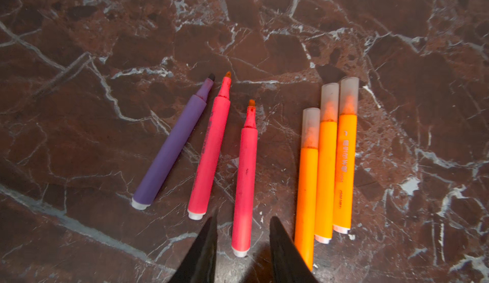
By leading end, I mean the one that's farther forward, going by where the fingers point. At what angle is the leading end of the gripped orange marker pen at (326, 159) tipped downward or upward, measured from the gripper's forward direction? 54 degrees up
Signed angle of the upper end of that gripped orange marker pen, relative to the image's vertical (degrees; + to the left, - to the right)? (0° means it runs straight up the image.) -3
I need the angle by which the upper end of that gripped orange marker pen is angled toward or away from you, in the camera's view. 4 degrees away
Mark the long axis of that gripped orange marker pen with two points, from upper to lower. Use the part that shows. (330, 83) and (322, 243)
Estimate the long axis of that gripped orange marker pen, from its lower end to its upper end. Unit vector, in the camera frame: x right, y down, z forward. (0.13, -0.99, 0.10)
